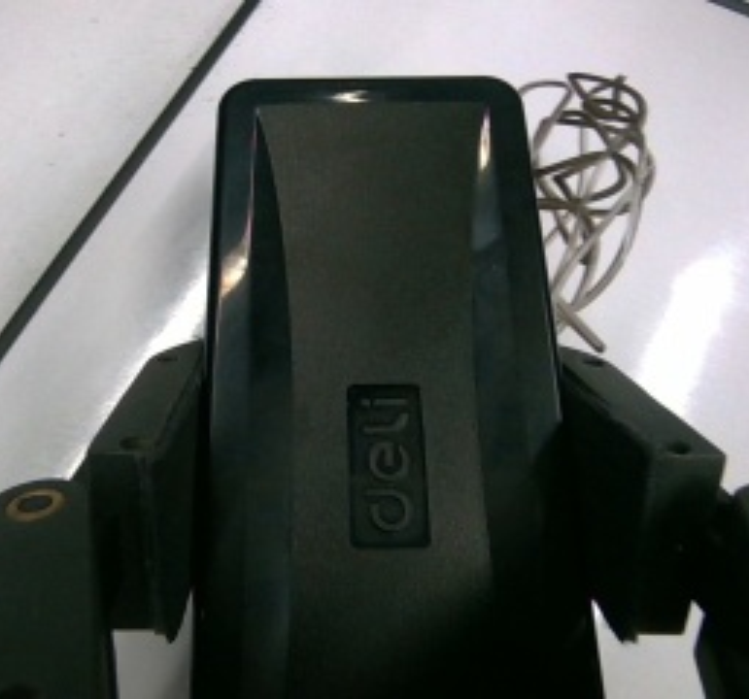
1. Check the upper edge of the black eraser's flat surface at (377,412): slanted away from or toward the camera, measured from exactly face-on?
Away
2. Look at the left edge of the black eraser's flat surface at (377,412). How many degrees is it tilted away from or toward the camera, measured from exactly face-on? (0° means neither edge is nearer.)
6 deg toward
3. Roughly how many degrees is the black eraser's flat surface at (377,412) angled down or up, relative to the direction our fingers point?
34 deg up
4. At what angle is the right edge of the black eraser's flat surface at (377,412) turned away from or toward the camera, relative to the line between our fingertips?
0 deg
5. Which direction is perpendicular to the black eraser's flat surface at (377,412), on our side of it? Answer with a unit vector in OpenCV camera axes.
[0.09, -0.28, -0.96]
